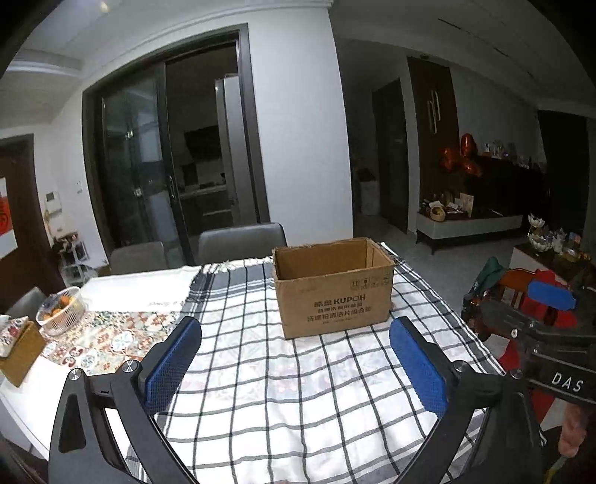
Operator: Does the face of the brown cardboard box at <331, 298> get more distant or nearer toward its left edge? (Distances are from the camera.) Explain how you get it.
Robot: Normal (right, down, forward): (0.10, 0.39, -0.92)
Result: nearer
